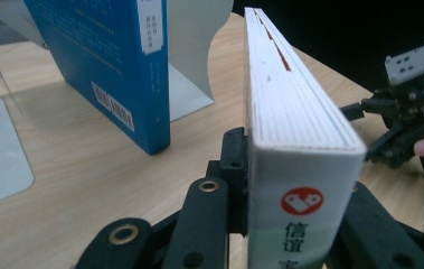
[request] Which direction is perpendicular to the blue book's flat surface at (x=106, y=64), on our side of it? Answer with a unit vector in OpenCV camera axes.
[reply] [-0.65, 0.52, -0.55]
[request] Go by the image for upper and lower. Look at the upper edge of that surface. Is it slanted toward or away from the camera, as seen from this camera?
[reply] toward
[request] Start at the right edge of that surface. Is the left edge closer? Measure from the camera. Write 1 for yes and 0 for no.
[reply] 0
